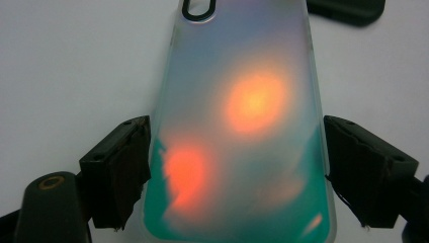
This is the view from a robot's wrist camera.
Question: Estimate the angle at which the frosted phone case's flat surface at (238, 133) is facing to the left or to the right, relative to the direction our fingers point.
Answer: Left by 6°

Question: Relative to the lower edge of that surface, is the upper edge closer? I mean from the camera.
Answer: No

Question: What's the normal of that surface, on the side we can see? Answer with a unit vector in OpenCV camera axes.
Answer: x=-0.08, y=-0.37, z=-0.92

